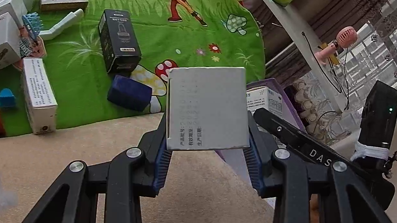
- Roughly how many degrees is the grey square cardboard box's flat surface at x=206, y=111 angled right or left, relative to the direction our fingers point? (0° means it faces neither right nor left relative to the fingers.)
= Right by 7 degrees
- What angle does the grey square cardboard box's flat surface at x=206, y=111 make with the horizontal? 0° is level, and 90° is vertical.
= 36 degrees
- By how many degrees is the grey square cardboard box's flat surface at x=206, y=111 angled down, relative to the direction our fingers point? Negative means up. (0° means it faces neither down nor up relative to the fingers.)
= -39
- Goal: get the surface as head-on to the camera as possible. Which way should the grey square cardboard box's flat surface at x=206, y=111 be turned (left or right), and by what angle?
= Turn it left by 6 degrees
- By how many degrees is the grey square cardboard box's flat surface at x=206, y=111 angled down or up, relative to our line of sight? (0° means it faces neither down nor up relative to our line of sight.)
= Up by 10 degrees
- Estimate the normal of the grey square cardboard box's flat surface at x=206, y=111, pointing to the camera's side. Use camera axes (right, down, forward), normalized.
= [0.07, -0.18, -0.98]
